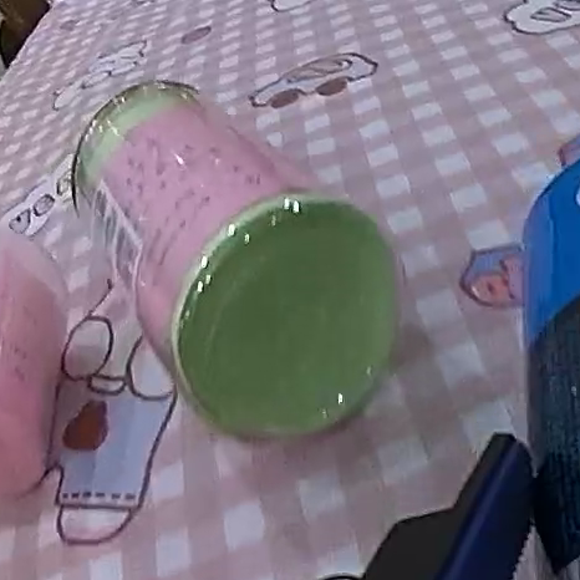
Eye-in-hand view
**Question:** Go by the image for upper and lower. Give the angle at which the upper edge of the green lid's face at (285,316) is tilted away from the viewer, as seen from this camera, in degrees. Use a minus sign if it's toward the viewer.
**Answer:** -24

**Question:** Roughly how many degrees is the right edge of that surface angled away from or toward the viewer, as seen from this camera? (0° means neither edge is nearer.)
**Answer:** 27° away.

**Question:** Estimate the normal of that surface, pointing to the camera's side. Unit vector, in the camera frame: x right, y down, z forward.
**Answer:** [0.43, 0.35, -0.84]

